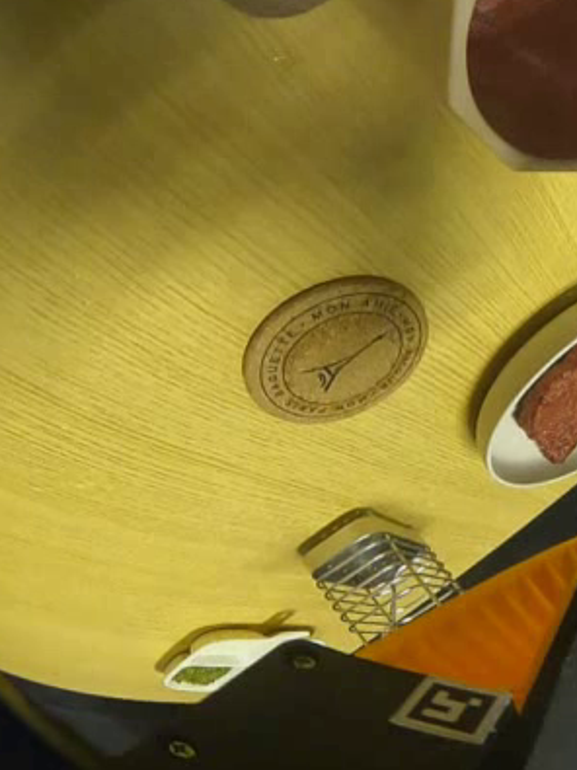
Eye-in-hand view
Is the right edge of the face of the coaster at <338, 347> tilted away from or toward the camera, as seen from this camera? away
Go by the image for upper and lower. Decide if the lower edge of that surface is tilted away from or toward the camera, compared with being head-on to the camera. away
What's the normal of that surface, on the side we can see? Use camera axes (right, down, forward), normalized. [0.34, 0.69, -0.64]
